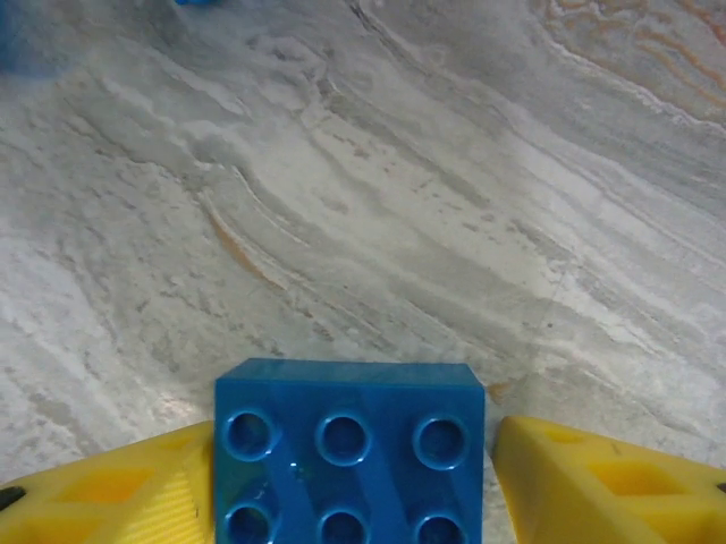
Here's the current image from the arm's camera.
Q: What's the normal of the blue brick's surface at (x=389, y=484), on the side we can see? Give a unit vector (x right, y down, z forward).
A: (-0.03, 0.01, -1.00)
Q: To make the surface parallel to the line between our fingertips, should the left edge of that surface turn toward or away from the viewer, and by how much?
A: Turn it 2 deg toward the viewer.
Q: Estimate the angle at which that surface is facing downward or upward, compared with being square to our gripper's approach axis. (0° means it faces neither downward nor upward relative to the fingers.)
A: 25 deg up.
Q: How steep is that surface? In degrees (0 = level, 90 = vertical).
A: 2 deg.
